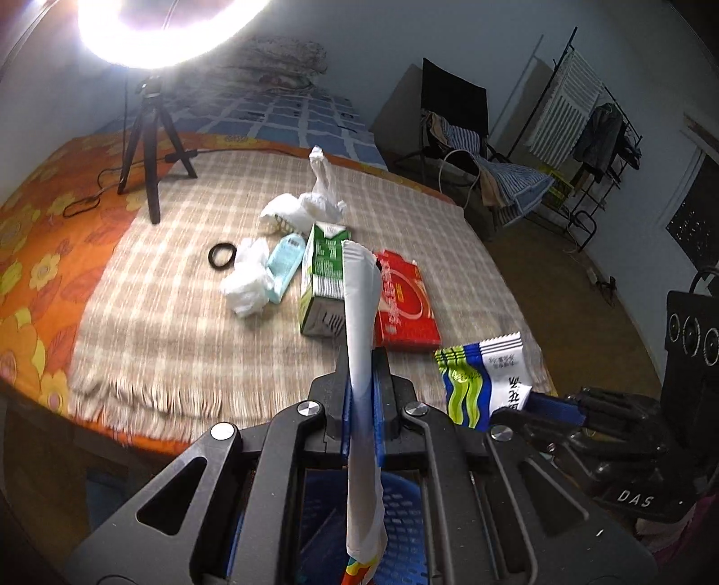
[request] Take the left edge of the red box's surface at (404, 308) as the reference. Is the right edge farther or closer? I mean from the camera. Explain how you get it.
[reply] Normal (right, down, forward): [0.35, -0.63, -0.70]
Result: Farther.
